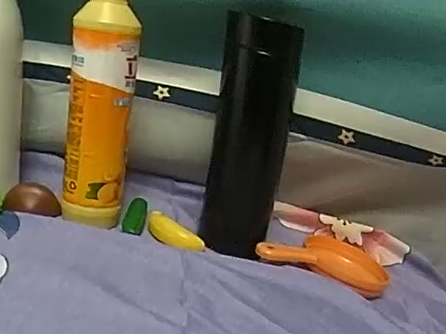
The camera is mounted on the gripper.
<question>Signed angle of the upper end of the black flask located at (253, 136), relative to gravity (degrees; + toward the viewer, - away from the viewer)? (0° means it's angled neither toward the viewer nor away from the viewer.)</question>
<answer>-3</answer>
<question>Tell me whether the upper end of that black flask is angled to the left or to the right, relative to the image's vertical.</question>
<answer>Right</answer>
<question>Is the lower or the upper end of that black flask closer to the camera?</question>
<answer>Upper</answer>
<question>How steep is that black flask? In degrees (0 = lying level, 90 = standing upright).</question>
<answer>87 deg</answer>
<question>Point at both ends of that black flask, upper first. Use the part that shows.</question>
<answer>(271, 18) and (228, 255)</answer>
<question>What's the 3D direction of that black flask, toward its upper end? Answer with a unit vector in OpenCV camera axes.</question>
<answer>x=0.22, y=-0.95, z=-0.22</answer>
